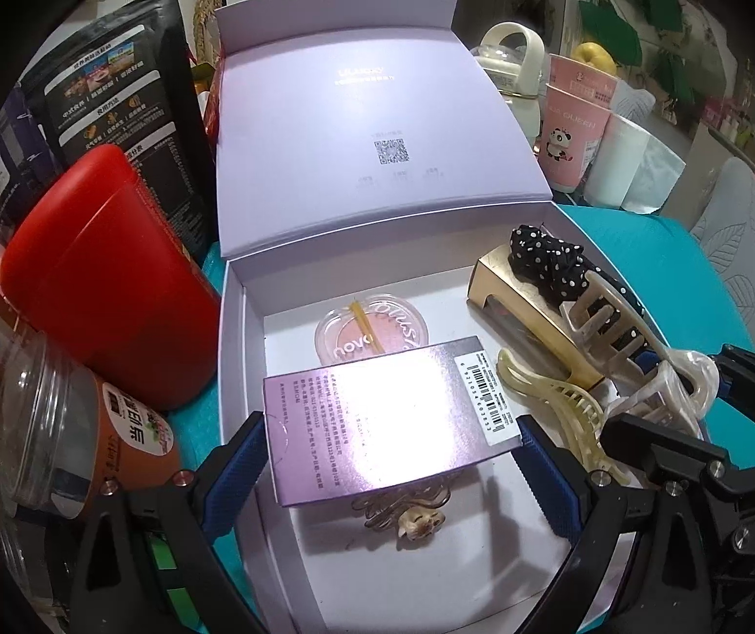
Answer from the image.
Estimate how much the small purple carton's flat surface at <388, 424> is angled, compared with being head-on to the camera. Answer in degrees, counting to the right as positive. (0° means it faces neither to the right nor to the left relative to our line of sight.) 3
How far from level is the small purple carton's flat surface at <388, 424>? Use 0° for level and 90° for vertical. 4 degrees
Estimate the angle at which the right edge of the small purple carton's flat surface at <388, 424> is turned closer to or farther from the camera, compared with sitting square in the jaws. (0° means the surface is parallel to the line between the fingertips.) farther by 2 degrees
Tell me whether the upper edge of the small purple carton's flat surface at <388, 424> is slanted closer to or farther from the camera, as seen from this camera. farther
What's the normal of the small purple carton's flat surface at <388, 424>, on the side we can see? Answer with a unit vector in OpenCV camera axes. [0.01, -0.55, -0.84]
